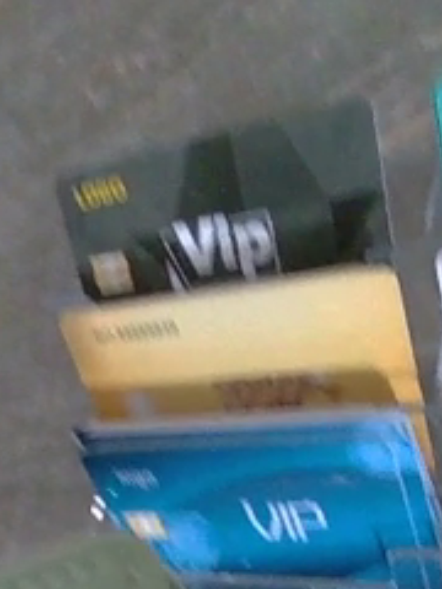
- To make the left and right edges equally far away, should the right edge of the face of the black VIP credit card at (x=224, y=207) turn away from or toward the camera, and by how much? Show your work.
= Normal (right, down, forward): [-0.44, 0.25, -0.86]
Result: Turn it 27° away from the camera.
